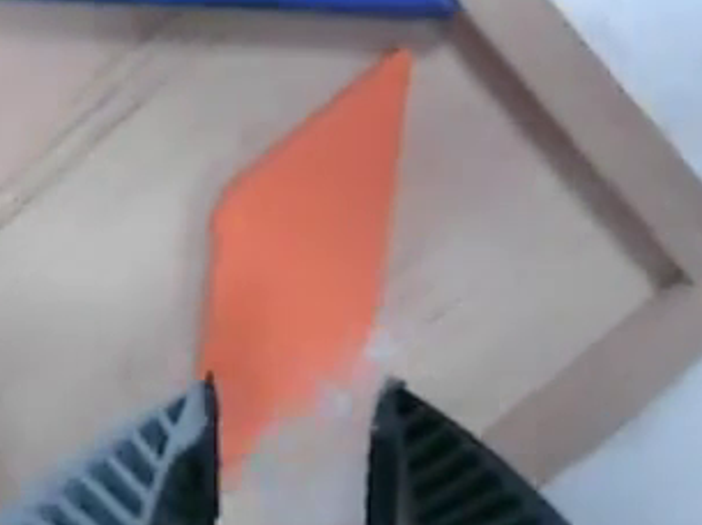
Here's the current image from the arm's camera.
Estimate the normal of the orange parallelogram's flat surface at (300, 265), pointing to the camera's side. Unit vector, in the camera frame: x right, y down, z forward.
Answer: x=0.09, y=0.35, z=-0.93
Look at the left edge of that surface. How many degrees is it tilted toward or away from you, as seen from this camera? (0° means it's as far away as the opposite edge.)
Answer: 3 deg toward me
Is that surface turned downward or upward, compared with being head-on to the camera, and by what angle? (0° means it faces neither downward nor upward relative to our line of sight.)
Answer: 21 deg downward
